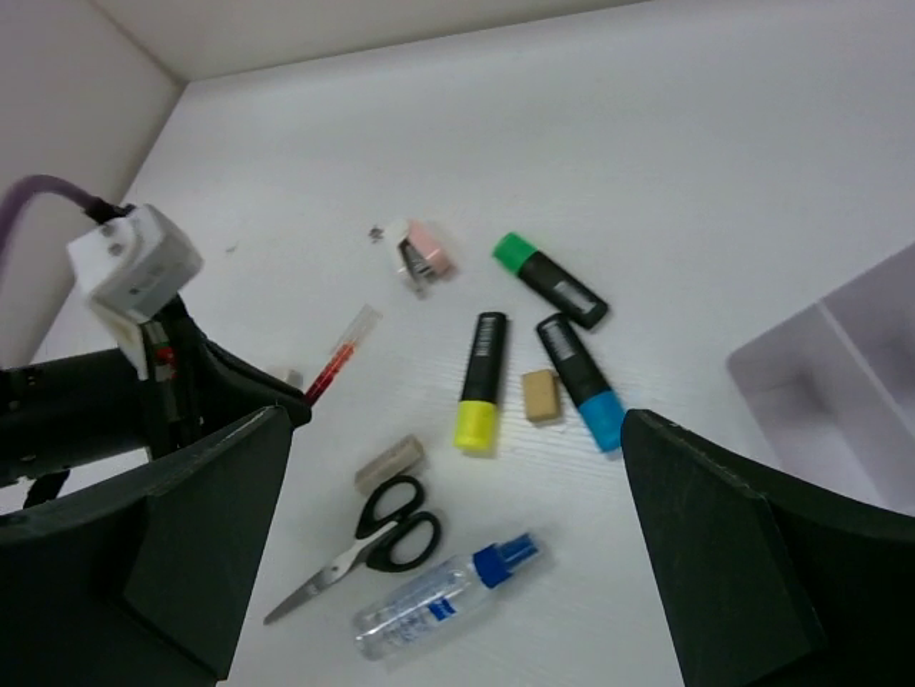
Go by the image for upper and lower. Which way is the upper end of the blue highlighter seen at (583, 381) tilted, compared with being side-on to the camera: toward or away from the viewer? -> Away from the viewer
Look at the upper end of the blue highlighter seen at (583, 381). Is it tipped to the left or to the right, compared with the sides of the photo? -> To the left
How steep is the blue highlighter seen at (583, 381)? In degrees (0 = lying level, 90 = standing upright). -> 2°
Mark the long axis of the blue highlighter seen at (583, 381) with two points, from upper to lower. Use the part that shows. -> (548, 318) and (620, 447)
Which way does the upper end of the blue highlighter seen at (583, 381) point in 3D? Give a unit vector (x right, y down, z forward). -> x=-0.31, y=-0.75, z=0.58
